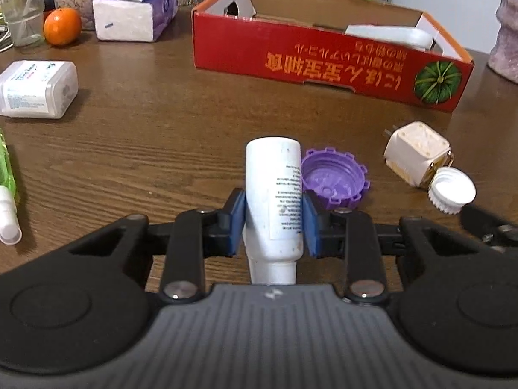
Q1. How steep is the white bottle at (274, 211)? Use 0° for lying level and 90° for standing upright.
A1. 36 deg.

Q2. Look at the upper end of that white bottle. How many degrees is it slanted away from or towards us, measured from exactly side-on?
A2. 1 deg away.

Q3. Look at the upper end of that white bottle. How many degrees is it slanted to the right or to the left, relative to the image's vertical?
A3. 1 deg left.

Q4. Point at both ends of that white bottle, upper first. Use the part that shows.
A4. (273, 136) and (275, 284)

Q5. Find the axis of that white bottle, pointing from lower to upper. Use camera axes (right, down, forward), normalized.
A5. x=-0.01, y=-1.00, z=0.07

